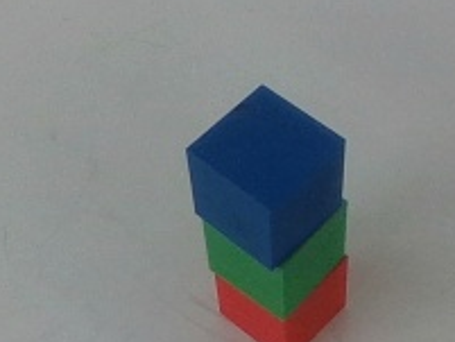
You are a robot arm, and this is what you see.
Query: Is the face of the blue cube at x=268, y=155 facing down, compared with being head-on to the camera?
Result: No.
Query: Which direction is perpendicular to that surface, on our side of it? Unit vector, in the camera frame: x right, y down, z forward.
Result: [-0.09, -0.55, -0.83]
